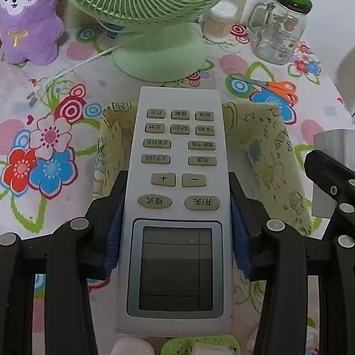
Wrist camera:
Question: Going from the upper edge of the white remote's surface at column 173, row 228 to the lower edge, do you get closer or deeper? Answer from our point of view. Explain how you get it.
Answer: Normal (right, down, forward): x=0.05, y=-0.40, z=-0.92
Result: closer

